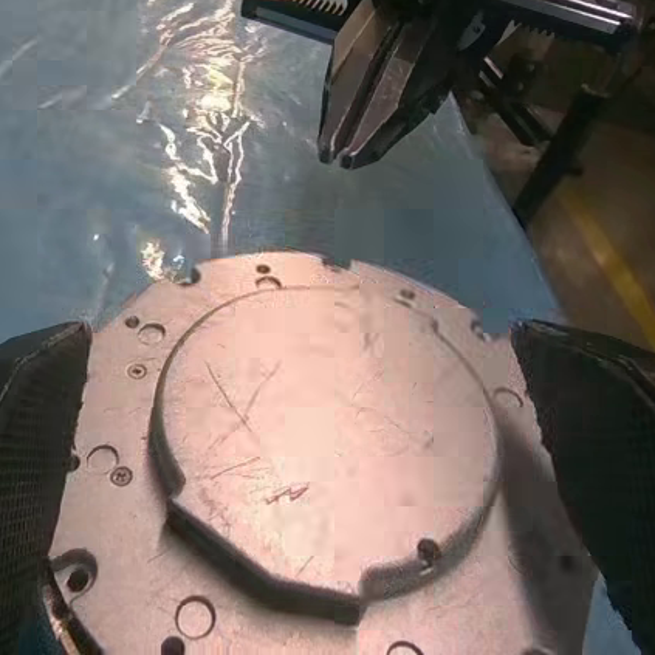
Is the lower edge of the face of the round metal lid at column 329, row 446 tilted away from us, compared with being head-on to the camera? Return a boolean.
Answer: False
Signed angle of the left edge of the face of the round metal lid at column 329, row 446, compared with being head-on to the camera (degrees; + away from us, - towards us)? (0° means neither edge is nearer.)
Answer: -15
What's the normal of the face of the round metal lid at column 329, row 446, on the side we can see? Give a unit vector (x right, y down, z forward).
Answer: [0.22, -0.67, -0.71]
